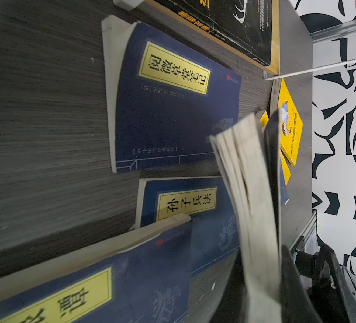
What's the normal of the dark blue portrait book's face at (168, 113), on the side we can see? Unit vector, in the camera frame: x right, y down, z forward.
x=0.61, y=0.23, z=-0.76

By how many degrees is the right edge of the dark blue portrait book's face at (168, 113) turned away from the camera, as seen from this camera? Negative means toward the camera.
35

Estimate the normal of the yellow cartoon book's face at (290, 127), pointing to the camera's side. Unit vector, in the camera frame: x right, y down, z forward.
x=0.61, y=0.06, z=-0.79

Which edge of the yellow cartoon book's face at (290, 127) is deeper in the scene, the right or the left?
right

